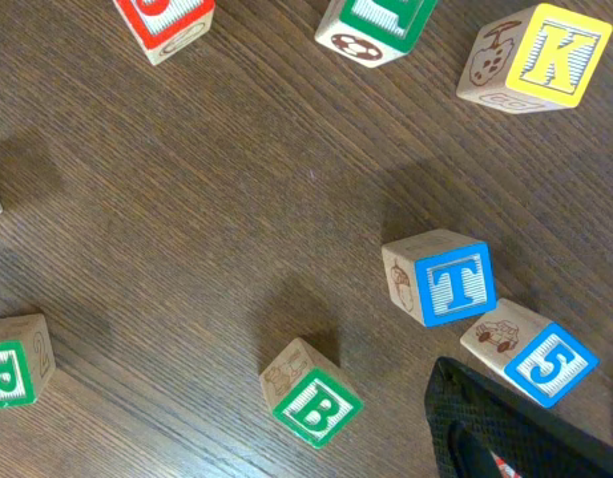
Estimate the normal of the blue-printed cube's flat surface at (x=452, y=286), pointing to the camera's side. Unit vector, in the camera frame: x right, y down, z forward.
[0.24, 0.20, -0.95]
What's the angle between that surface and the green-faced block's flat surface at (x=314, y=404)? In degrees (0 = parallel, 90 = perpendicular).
1 degree
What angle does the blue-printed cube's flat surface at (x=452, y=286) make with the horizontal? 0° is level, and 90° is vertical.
1 degree
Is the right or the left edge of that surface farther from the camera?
The right edge
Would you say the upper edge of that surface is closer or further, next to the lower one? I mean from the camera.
Closer
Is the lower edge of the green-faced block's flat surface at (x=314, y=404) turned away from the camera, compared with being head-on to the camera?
Yep
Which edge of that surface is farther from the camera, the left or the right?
The right edge
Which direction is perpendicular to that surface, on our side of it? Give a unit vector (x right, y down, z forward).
[0.25, 0.19, -0.95]
